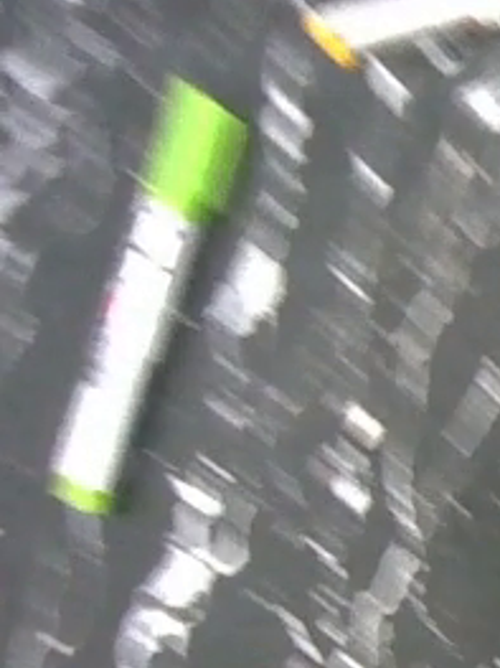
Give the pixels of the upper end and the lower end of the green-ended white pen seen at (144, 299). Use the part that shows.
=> (219, 94) and (66, 509)
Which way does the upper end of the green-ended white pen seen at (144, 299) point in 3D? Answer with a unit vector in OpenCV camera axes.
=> [0.31, -0.95, -0.03]
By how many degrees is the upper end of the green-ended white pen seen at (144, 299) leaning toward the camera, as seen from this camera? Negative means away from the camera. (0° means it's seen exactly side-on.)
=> 1
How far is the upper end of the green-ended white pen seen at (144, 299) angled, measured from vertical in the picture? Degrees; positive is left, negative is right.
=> -20
